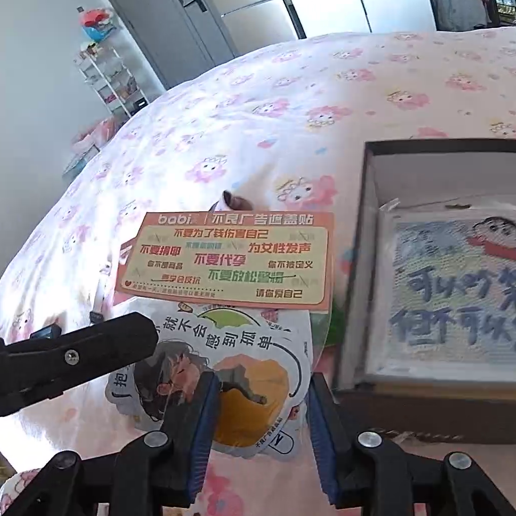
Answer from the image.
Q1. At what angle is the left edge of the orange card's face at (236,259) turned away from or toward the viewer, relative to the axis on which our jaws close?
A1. away by 9°

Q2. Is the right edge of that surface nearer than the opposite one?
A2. yes

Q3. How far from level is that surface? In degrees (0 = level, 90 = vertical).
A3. 15°

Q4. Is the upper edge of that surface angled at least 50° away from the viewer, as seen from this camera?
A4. no

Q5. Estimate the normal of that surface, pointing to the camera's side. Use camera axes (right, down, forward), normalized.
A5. x=-0.16, y=-0.50, z=-0.85

